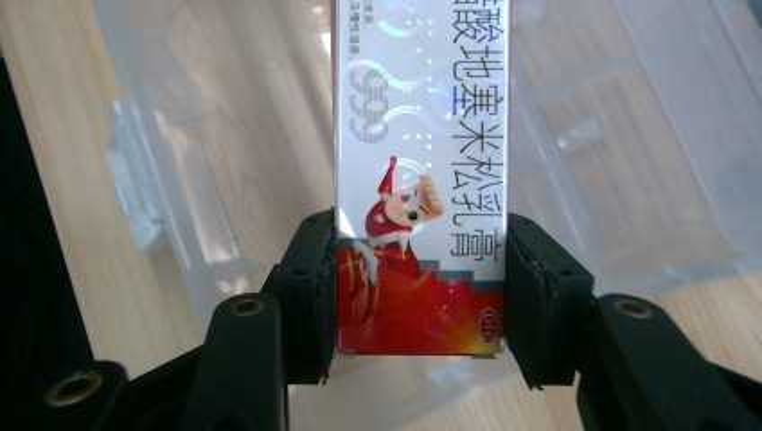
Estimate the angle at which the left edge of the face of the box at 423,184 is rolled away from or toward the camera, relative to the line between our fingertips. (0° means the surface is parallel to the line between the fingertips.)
2 deg away
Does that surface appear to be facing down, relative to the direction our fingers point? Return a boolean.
false
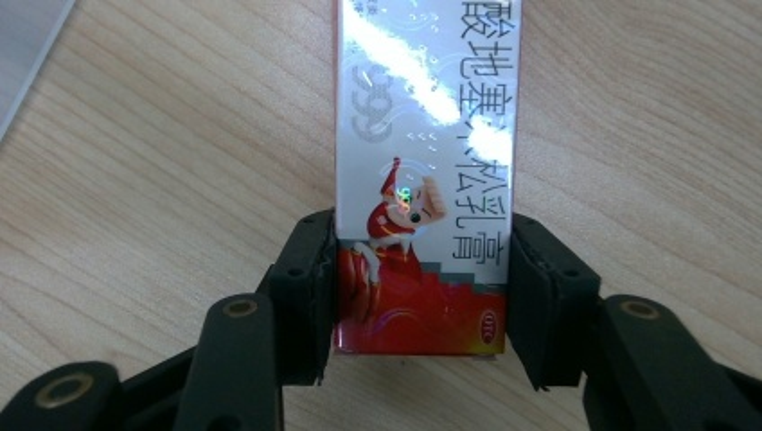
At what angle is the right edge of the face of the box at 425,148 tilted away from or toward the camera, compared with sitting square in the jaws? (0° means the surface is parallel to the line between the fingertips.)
5 deg toward
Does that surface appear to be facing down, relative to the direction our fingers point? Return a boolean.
false
